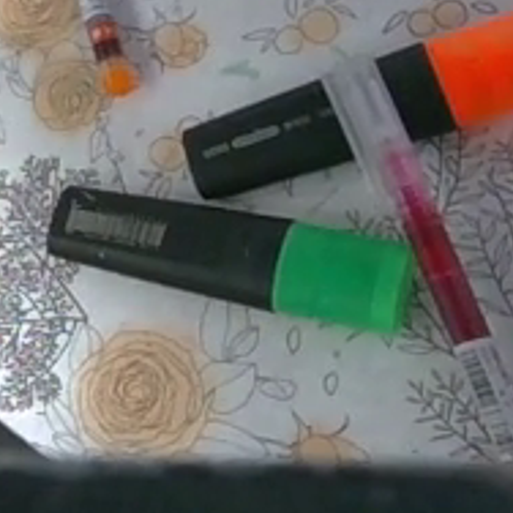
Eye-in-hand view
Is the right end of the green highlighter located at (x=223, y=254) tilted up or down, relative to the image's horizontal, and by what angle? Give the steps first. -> Ends: right (x=413, y=293); left (x=51, y=218)
Result: 12° down
